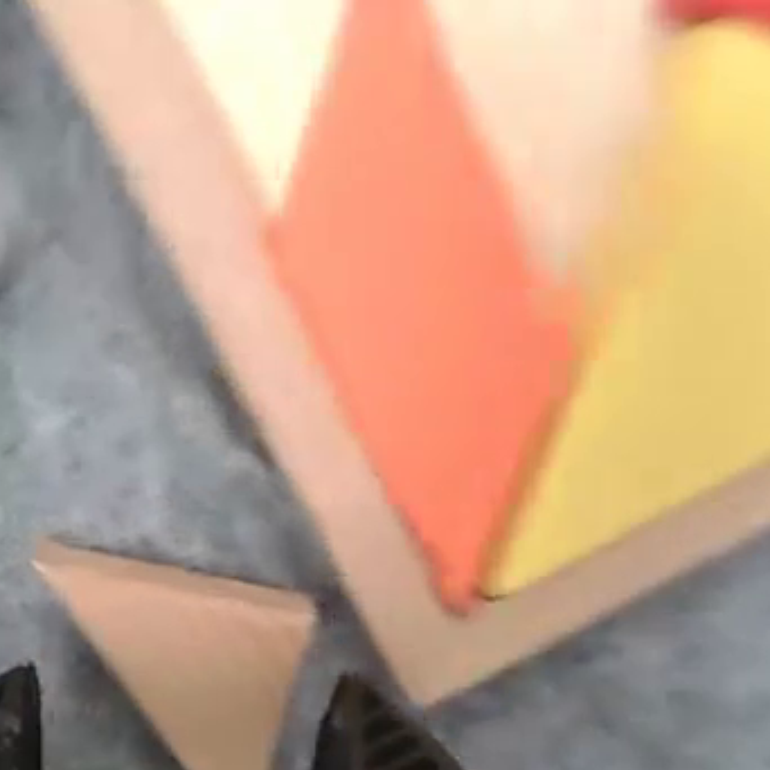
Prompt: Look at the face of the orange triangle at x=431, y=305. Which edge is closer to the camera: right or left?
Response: Left

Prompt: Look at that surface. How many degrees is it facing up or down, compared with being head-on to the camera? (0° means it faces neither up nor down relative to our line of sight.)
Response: 3° down

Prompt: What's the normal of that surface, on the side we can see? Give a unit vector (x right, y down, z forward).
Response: (0.39, 0.11, -0.91)

